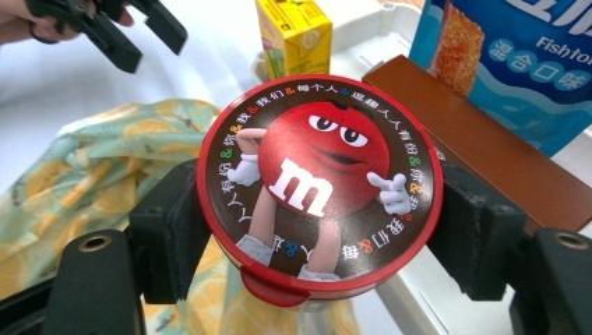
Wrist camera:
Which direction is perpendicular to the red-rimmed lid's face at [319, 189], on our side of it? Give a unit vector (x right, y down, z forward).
[0.02, -0.45, -0.89]
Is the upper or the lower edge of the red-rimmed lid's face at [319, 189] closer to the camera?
Lower
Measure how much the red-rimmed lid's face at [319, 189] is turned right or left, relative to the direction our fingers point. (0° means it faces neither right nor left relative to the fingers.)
0°
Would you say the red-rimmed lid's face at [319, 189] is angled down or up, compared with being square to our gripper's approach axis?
Up
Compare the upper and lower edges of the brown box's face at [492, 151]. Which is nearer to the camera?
Lower
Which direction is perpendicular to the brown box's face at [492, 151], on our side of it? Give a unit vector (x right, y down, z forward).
[-0.09, -0.50, -0.86]
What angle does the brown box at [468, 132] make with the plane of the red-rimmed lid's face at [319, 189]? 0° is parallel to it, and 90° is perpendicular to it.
6°
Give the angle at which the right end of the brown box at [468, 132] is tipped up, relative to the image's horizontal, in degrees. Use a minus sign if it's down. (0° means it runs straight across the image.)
-38
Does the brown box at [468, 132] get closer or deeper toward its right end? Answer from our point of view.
Closer
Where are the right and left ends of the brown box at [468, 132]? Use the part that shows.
[587, 224] and [376, 60]
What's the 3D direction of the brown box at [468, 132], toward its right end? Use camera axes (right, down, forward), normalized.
[0.56, 0.69, -0.46]
